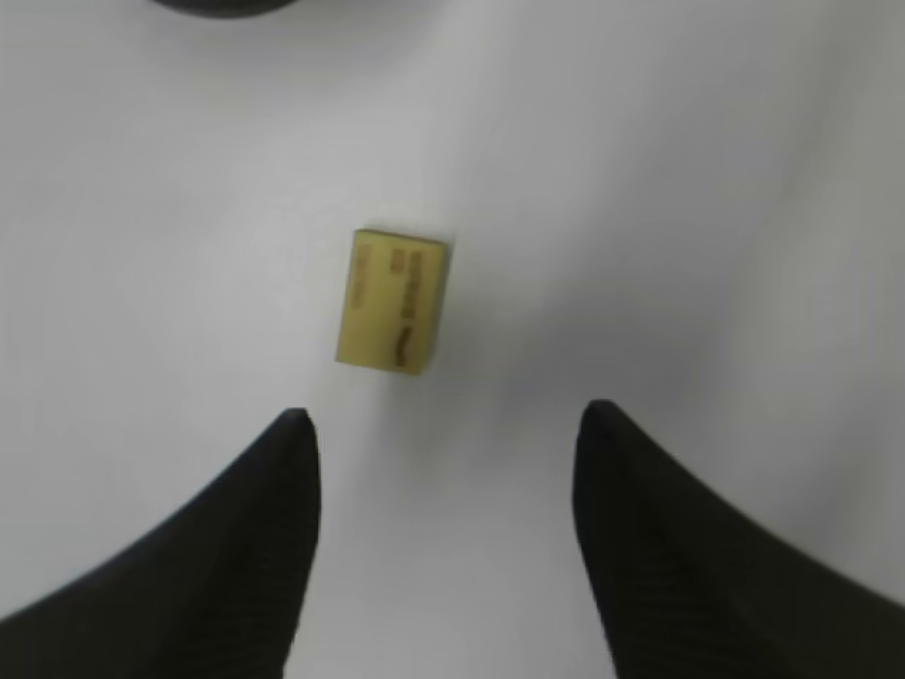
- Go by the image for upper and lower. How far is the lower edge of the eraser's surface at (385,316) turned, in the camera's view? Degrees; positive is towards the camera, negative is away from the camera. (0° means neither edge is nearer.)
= -7
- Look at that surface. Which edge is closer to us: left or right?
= Right.
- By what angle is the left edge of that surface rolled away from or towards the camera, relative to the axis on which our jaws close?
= Away by 8 degrees.
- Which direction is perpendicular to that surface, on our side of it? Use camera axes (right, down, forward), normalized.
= x=-0.12, y=0.16, z=-0.98
